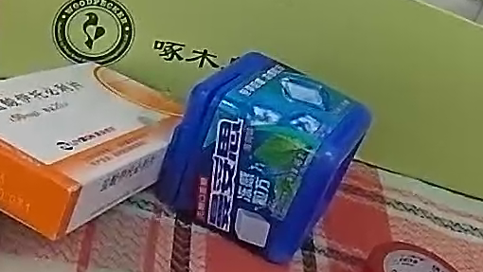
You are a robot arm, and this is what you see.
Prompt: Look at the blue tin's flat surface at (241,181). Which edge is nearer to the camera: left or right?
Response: Right

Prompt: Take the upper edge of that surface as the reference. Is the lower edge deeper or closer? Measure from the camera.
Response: Deeper

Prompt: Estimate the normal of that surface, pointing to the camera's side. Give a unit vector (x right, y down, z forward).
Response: x=-0.39, y=0.35, z=-0.85

